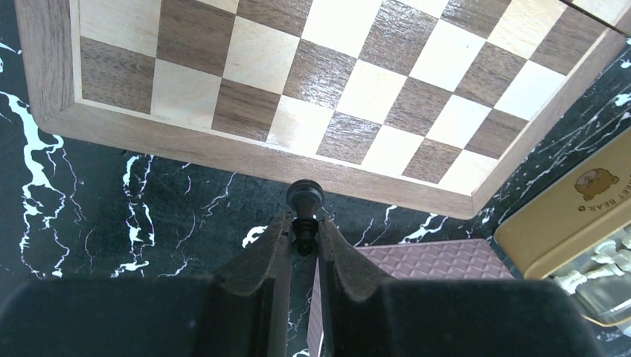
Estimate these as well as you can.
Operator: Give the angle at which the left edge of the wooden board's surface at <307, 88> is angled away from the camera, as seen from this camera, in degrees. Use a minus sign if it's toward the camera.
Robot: -8
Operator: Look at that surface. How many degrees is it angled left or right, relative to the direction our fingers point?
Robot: right by 8 degrees
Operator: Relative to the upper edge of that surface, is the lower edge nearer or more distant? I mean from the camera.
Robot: more distant
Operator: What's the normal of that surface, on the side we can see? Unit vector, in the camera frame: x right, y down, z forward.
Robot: (0.15, 0.61, -0.78)
